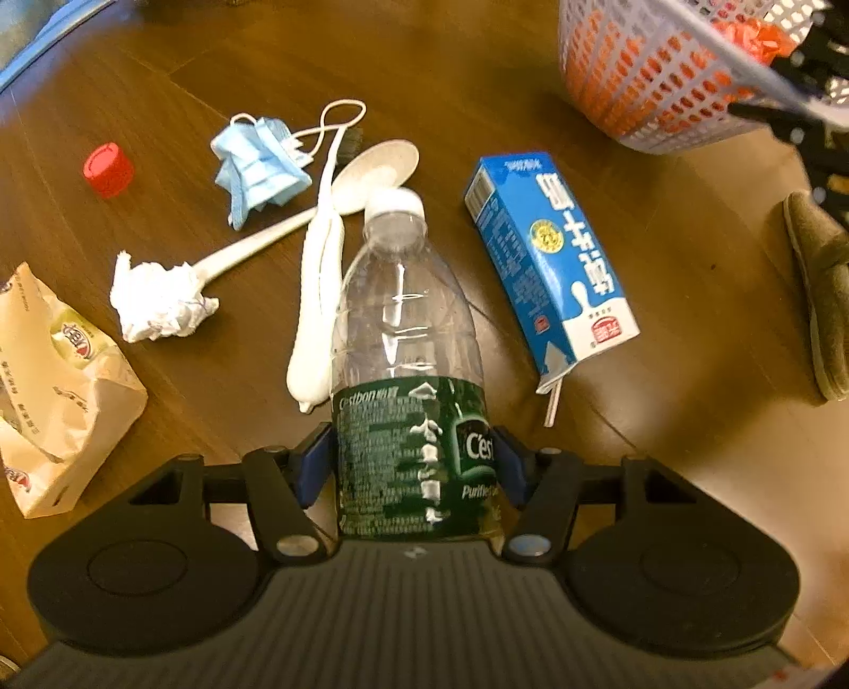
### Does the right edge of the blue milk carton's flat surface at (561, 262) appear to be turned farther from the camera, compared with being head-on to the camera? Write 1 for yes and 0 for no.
1

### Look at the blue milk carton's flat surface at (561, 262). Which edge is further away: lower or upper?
upper

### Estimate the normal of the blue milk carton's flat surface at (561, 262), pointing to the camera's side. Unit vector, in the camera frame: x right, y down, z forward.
[0.19, -0.24, -0.95]

